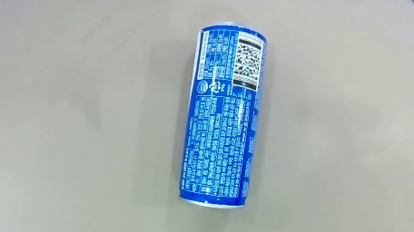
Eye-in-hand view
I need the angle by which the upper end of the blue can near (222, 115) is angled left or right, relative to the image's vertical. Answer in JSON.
{"direction": "right", "degrees": 7}
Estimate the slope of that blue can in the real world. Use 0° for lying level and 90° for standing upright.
0°.
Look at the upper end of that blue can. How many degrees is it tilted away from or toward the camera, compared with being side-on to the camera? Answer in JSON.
{"direction": "away", "degrees": 7}
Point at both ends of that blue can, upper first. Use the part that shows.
(233, 23) and (212, 206)
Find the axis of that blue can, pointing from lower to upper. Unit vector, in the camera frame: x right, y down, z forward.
[0.11, -0.99, 0.11]
